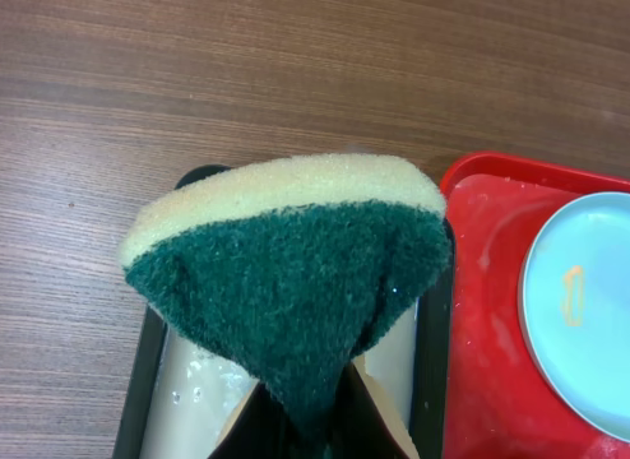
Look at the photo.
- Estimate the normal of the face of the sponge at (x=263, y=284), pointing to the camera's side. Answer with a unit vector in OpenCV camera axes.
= [0.07, 0.47, -0.88]
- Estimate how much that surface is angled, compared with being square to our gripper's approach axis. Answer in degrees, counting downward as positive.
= 2
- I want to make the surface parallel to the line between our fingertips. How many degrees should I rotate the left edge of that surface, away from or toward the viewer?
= Turn it away from the viewer by 4°
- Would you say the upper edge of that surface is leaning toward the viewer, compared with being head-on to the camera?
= Yes
